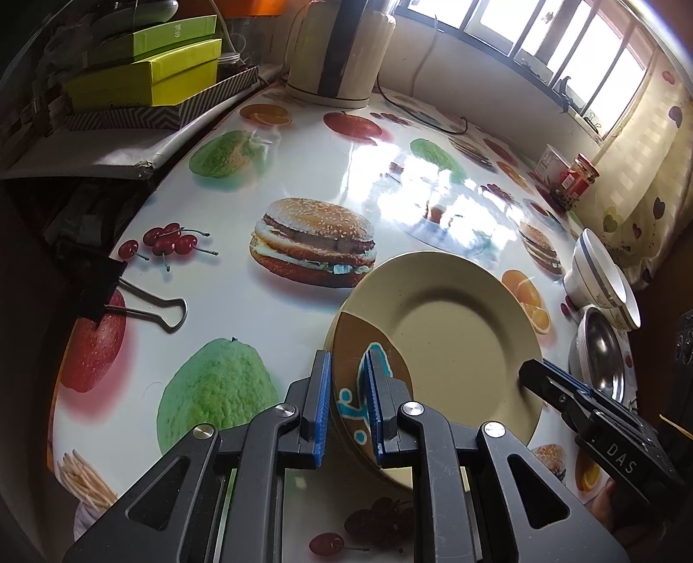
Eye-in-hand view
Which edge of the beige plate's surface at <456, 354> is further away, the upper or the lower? The upper edge
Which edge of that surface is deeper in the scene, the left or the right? The right edge
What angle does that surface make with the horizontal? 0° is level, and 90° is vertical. 7°
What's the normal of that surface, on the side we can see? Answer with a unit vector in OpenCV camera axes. (0.21, -0.42, -0.88)
